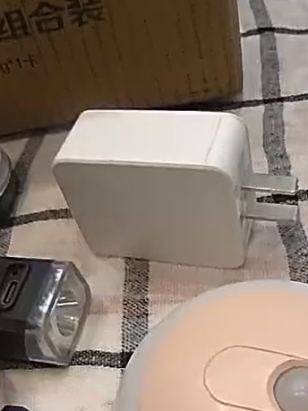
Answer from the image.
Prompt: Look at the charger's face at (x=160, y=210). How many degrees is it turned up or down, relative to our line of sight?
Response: 49 deg down

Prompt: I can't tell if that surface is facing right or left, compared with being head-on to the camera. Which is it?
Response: Left

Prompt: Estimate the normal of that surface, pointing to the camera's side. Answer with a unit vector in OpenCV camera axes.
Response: (-0.27, 0.73, -0.63)

